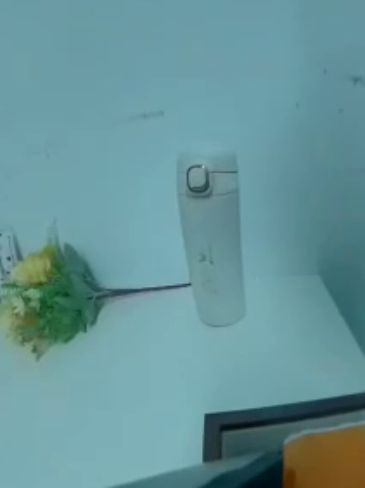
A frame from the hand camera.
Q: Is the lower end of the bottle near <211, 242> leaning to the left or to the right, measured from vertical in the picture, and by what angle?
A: 5° right
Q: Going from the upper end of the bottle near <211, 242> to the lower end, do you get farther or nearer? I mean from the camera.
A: farther
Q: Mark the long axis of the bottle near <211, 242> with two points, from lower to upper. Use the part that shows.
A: <222, 325> and <205, 152>
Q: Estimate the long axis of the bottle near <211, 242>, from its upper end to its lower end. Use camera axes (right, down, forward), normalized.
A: [0.14, 0.91, 0.39]
